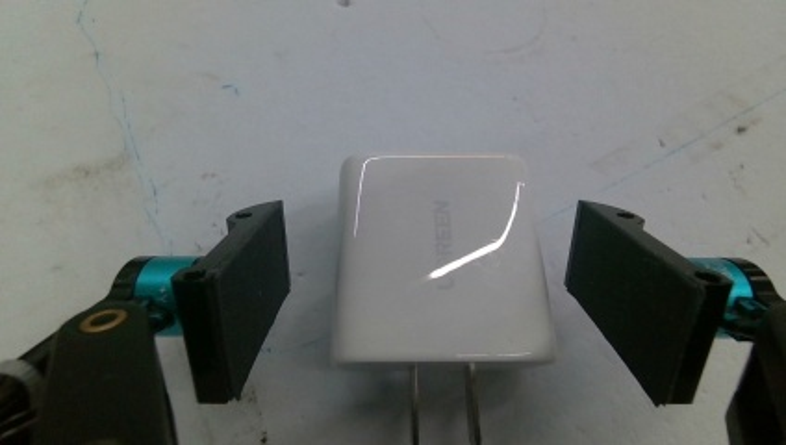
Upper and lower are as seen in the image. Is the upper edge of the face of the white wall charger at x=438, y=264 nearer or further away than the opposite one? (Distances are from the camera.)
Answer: further away
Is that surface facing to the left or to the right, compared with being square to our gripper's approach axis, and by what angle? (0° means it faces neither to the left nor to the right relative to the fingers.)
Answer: right by 3°
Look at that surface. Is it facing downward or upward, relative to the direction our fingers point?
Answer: up
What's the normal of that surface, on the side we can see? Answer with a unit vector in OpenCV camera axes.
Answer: x=0.03, y=-0.40, z=-0.91
